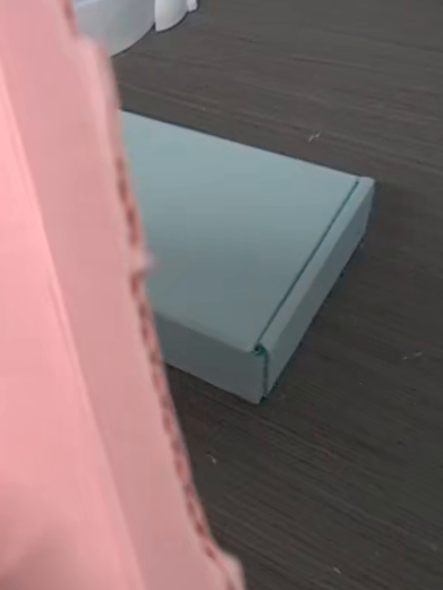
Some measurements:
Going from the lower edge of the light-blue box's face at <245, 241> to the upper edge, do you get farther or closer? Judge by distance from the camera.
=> Farther
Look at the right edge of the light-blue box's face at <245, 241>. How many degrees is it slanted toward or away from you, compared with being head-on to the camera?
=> 4° toward me
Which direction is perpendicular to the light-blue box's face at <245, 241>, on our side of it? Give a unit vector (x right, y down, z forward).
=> [-0.06, -0.56, -0.83]
